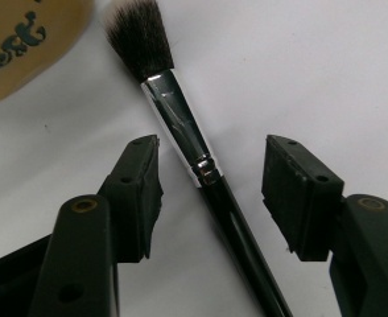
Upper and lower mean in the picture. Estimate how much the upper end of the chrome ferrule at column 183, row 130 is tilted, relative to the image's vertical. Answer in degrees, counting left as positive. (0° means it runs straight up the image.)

26

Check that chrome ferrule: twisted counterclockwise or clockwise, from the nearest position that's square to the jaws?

counterclockwise

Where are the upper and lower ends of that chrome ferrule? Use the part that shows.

column 156, row 73 and column 209, row 184

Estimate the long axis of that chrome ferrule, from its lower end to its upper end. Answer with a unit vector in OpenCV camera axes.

(-0.44, -0.89, -0.09)

